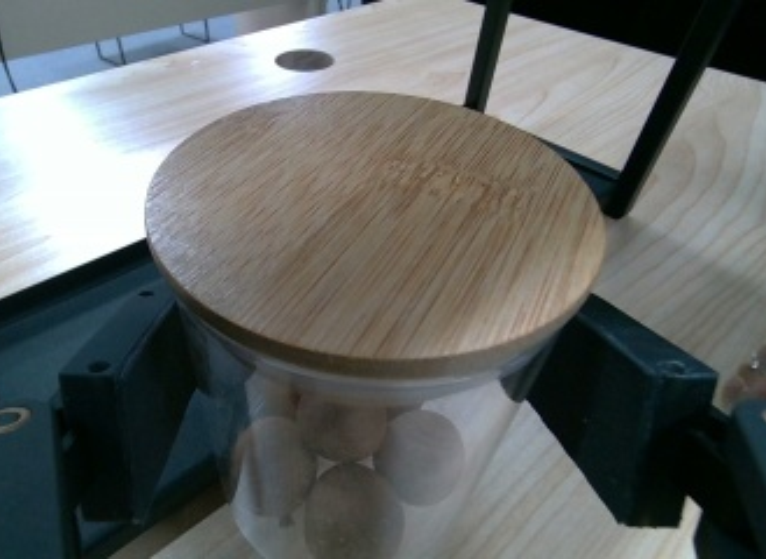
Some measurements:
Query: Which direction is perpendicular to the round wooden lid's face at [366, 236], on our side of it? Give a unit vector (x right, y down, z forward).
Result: (0.11, -0.72, -0.69)
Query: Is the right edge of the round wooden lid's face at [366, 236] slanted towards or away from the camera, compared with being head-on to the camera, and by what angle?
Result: 8 degrees away
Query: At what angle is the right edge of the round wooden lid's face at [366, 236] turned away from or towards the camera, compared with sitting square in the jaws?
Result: 1 degree away
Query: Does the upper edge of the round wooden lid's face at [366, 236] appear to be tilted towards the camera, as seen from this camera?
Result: no
